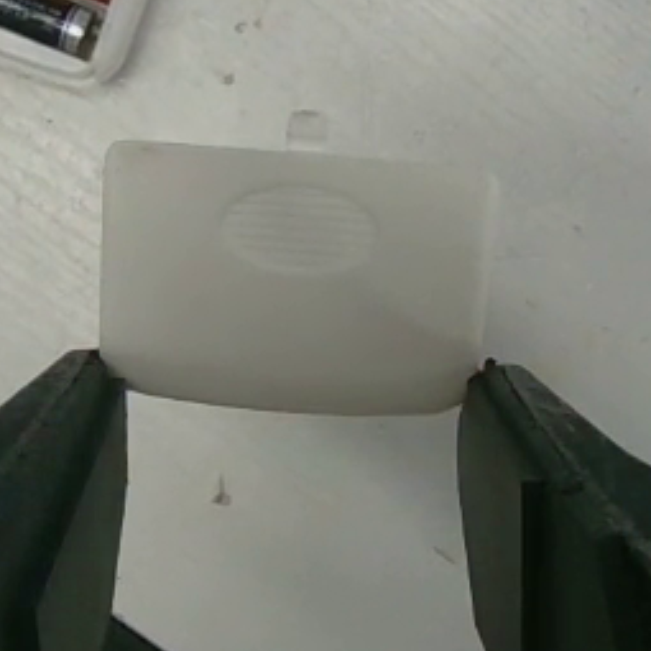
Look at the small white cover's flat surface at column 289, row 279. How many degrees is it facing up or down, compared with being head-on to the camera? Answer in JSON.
{"direction": "down", "degrees": 21}
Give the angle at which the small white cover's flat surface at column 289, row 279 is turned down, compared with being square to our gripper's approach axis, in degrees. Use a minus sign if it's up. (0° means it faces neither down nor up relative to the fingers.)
-31
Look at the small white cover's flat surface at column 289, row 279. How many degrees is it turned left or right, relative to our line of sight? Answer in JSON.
{"direction": "right", "degrees": 1}
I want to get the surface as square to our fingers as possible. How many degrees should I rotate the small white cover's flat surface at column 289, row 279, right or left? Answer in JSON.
{"turn": "left", "degrees": 2}
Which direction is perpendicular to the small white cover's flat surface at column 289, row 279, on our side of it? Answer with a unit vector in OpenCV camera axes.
[0.04, 0.40, -0.91]
